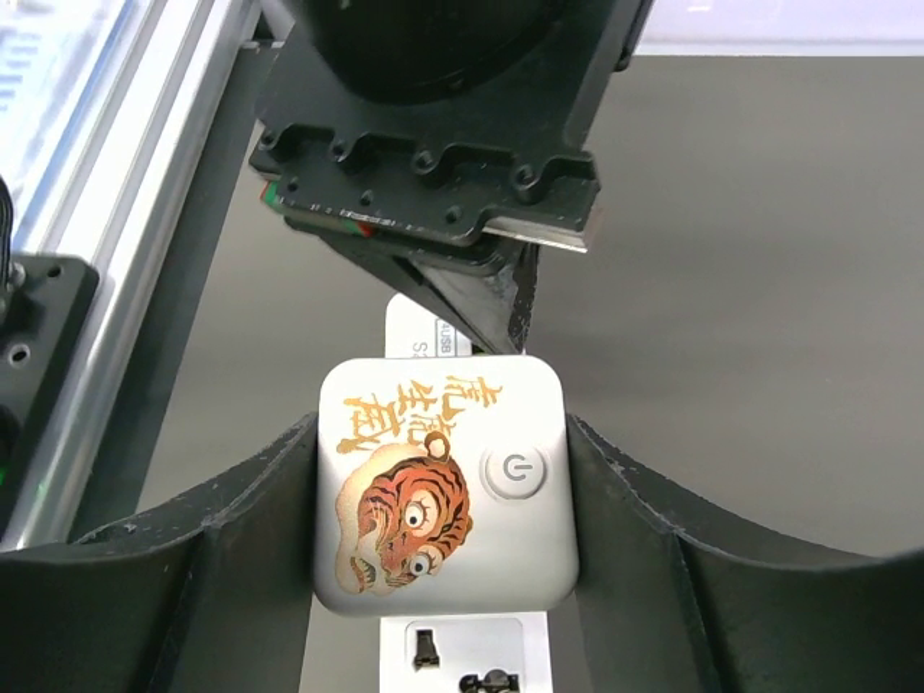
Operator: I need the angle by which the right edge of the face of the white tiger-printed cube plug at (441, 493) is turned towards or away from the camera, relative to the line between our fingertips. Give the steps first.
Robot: Normal (right, down, forward): x=0.06, y=-0.37, z=-0.93
Line between the fingertips: x=1.00, y=0.01, z=0.01
Result: 2° away
